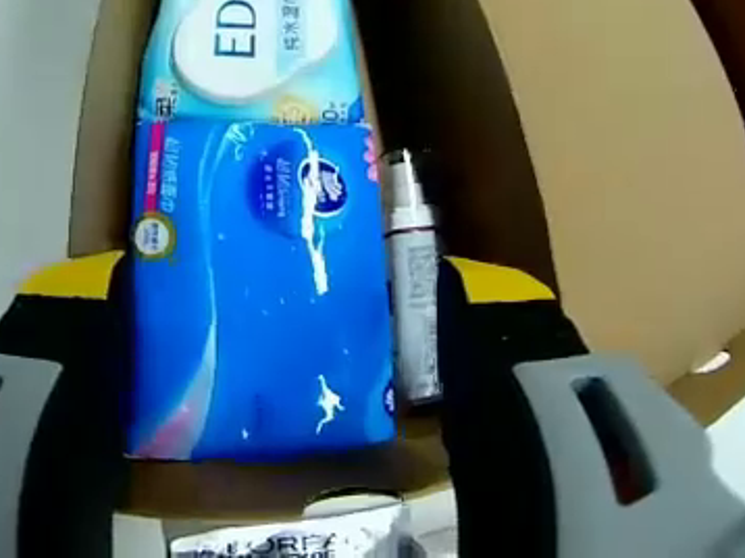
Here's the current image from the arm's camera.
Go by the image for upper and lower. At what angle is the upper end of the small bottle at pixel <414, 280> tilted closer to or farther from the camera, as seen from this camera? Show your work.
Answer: Ends: upper <400, 152>; lower <420, 406>
Axis, lower to upper (right, down, forward): x=-0.08, y=-0.99, z=0.07
Result: Farther from the camera by 3 deg.
